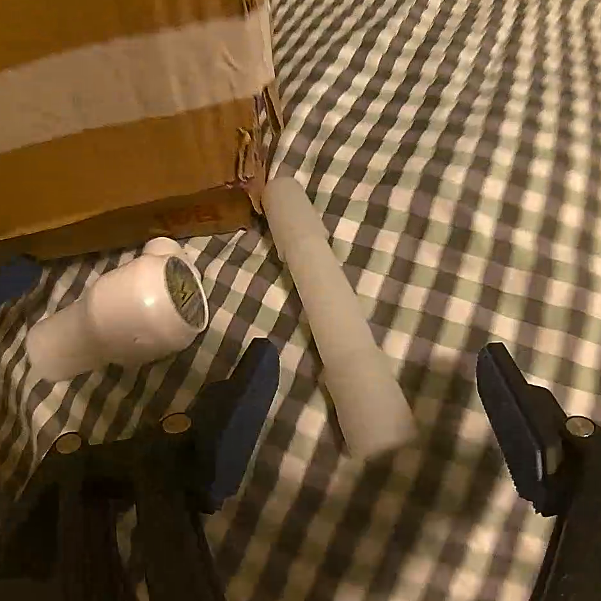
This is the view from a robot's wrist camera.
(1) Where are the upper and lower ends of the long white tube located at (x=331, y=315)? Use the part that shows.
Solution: (x=276, y=177) and (x=392, y=449)
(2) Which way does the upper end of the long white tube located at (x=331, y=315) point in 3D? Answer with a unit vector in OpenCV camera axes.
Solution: x=-0.33, y=-0.85, z=0.41
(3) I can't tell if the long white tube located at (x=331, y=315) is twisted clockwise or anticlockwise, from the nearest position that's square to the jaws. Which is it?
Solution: anticlockwise
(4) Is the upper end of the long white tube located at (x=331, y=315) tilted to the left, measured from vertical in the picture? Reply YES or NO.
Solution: YES
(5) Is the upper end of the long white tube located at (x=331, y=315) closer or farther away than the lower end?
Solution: farther away
